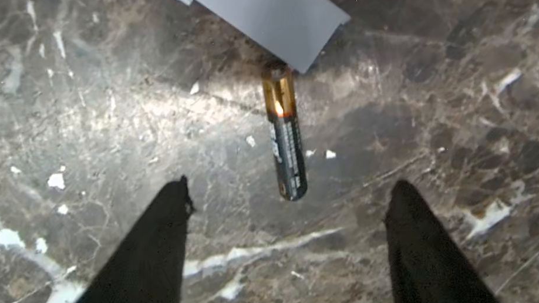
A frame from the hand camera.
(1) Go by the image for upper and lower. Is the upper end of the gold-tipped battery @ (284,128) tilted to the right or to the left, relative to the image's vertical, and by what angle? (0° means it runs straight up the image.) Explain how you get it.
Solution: Ends: upper (274,63); lower (294,200)
Result: 8° to the left
